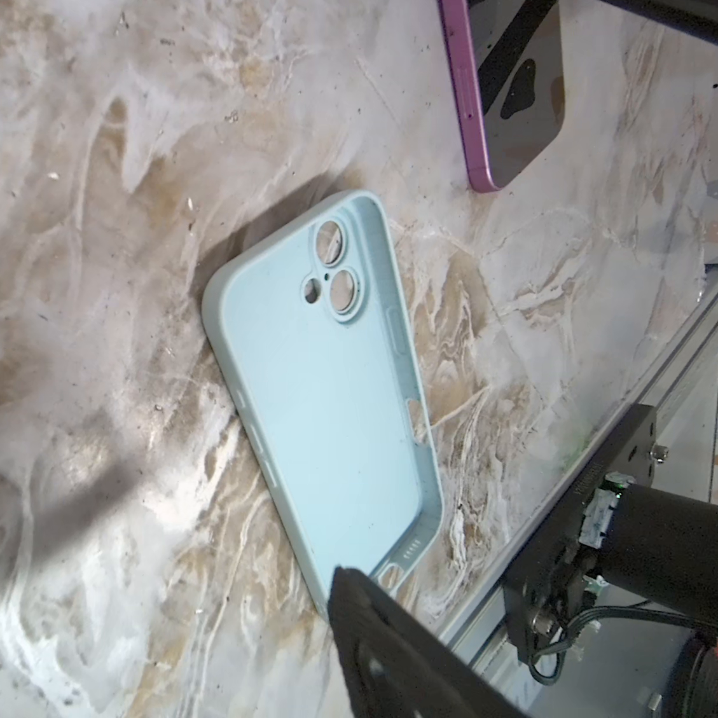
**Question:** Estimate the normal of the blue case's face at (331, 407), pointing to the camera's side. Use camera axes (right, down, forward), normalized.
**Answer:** [0.83, 0.13, -0.55]

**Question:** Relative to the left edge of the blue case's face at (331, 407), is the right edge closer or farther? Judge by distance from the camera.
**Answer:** Farther

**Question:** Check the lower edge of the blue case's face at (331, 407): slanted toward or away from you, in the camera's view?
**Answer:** Away

